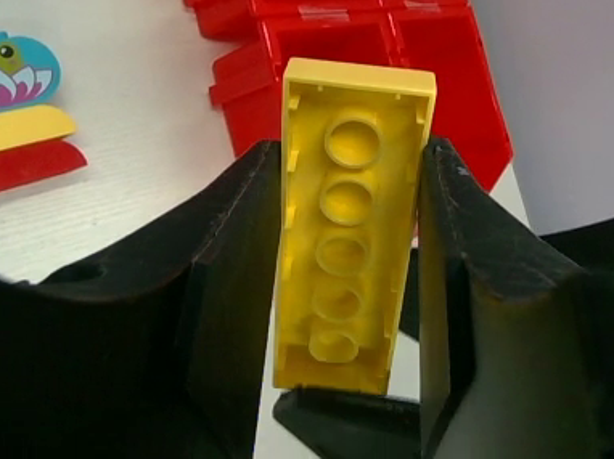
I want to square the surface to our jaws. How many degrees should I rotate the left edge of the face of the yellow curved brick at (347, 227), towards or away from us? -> turn it 4 degrees towards us
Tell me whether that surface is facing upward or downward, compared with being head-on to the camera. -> down
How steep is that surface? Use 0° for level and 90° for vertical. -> 59 degrees
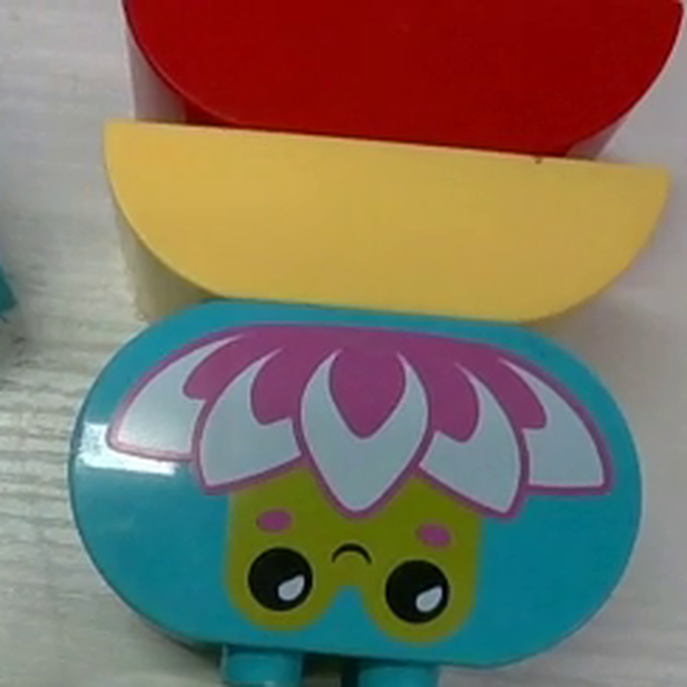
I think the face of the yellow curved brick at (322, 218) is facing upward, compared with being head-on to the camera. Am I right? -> yes
